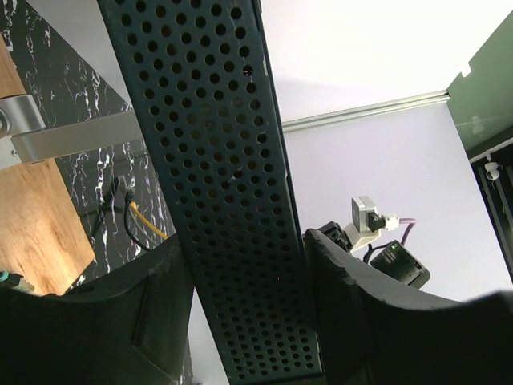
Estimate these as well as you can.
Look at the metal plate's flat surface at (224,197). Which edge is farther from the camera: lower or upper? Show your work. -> Normal (right, down, forward): (-0.02, 0.37, -0.93)
Result: Lower
